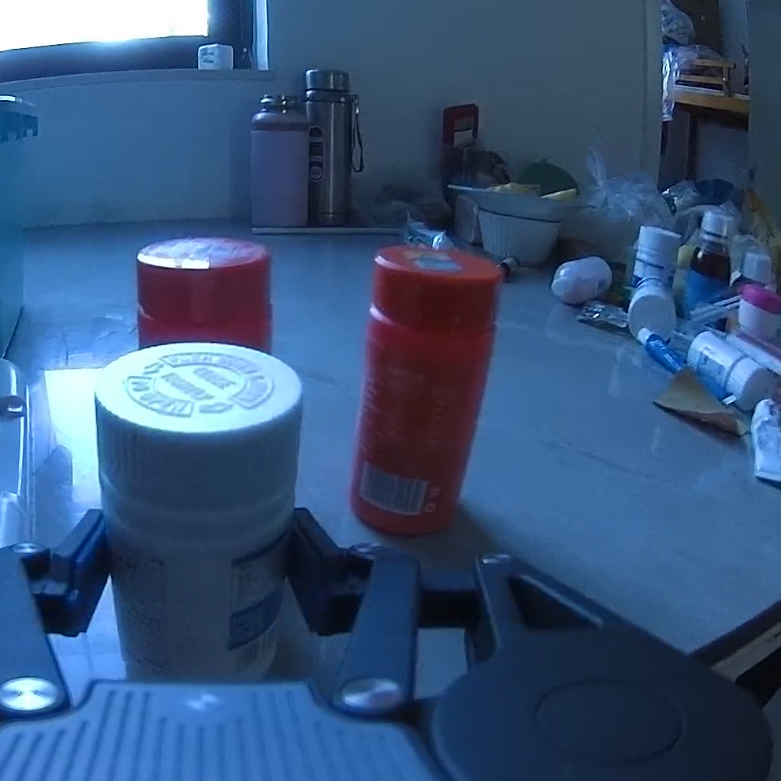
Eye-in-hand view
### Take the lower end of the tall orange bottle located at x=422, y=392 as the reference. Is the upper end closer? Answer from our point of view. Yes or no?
yes

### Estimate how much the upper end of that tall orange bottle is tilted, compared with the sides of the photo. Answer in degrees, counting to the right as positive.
9

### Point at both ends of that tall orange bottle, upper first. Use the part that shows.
x=441, y=248 and x=395, y=535

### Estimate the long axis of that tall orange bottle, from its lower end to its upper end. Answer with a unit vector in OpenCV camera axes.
(0.13, -0.91, -0.39)

